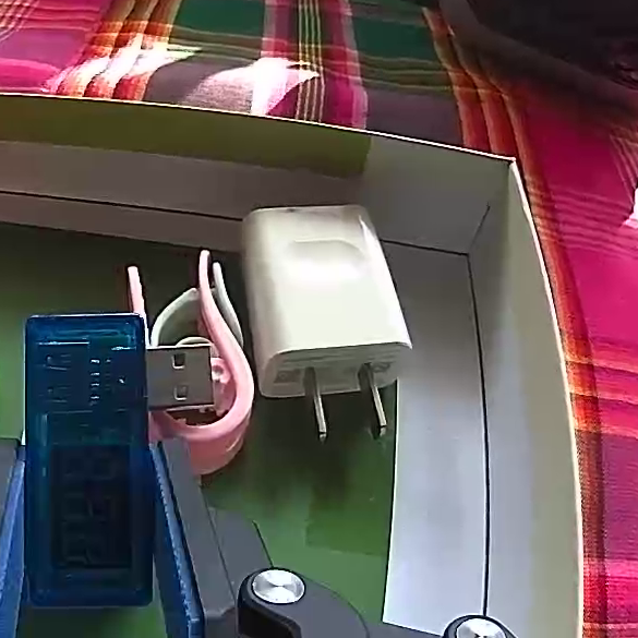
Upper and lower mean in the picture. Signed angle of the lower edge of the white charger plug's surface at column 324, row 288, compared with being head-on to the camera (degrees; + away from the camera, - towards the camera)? -38
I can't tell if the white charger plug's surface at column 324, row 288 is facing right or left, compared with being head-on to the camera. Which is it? Right
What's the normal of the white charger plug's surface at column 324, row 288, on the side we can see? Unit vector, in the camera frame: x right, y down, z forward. x=0.20, y=-0.56, z=-0.80
